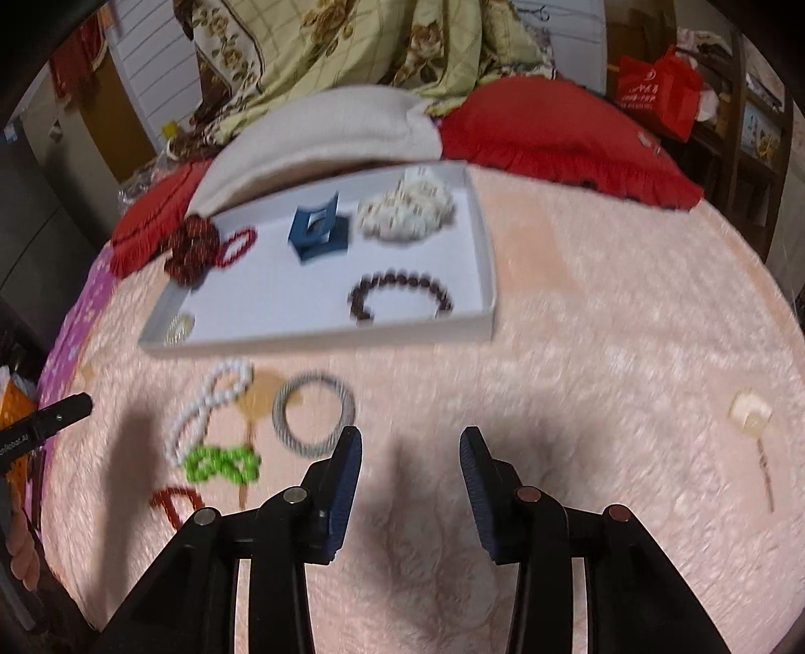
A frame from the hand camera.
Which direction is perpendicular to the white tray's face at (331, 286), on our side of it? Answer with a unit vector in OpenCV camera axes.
(-0.18, -0.59, -0.79)

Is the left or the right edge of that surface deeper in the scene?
the left edge

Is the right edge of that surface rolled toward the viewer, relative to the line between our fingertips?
yes

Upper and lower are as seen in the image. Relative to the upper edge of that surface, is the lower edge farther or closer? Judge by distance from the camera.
closer

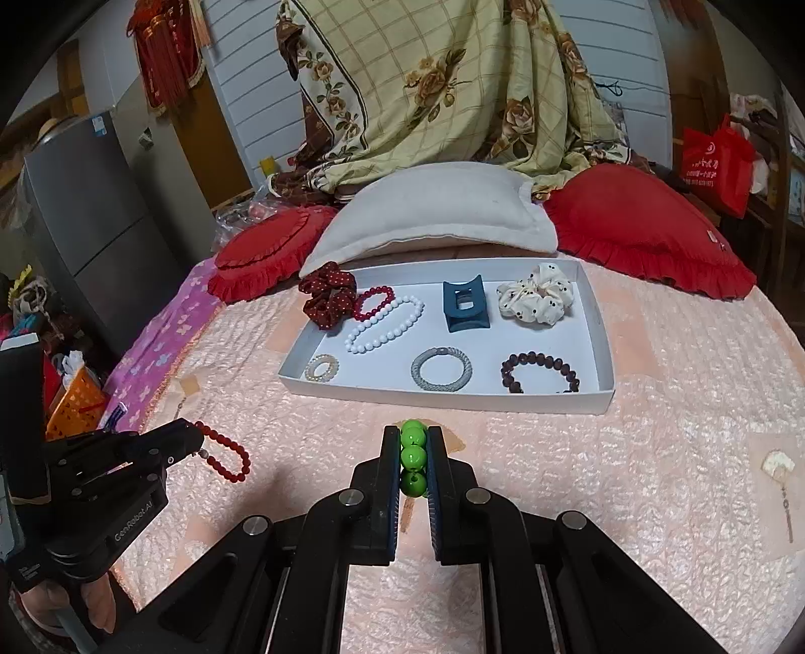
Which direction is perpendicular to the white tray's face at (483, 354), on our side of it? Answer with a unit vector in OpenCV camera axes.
(-0.25, -0.74, -0.62)

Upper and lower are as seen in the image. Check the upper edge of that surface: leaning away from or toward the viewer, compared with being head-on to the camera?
away from the viewer

